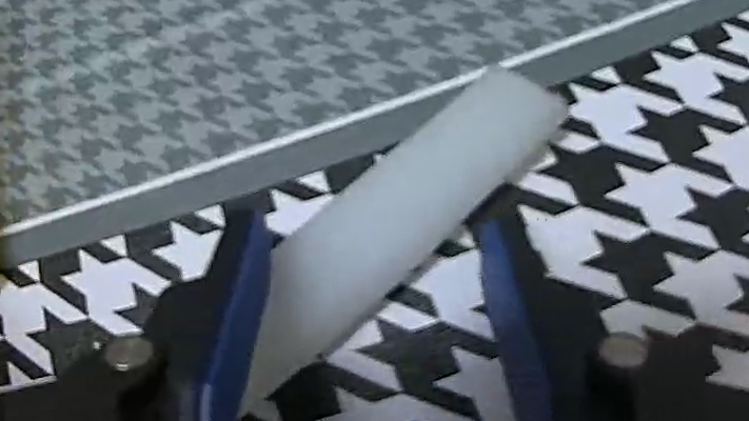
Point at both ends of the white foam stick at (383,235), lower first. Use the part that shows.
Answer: (225,389) and (535,73)
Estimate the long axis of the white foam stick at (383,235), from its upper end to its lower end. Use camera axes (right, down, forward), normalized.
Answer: [-0.69, 0.71, -0.16]
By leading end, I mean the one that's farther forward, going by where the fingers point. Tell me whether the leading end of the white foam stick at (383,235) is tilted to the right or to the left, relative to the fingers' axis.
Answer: right
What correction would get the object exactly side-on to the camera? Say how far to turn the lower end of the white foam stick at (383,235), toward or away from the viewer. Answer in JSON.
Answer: {"turn": "away", "degrees": 9}
